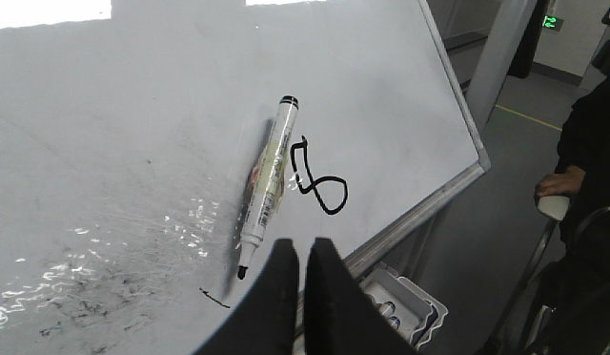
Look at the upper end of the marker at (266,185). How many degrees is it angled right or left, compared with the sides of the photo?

right by 15°

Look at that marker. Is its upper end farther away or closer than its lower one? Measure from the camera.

farther away

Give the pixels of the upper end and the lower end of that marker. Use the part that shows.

(290,96) and (241,279)

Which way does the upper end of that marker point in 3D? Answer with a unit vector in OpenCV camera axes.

(0.19, -0.87, 0.46)

